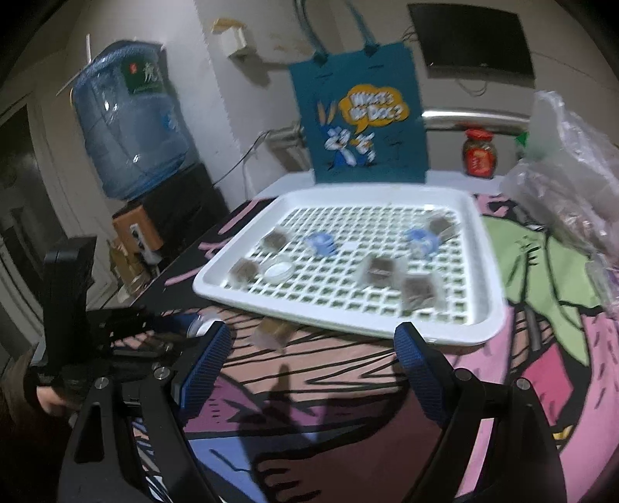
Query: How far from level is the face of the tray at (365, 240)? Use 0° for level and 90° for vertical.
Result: 0 deg
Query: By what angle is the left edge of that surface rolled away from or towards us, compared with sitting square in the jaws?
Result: Away by 14 deg
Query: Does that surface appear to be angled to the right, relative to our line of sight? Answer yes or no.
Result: No
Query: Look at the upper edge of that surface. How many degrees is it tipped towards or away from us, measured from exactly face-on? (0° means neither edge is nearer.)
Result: Away by 56 deg
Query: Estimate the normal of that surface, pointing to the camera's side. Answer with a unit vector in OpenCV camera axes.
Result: [-0.24, -0.80, -0.55]
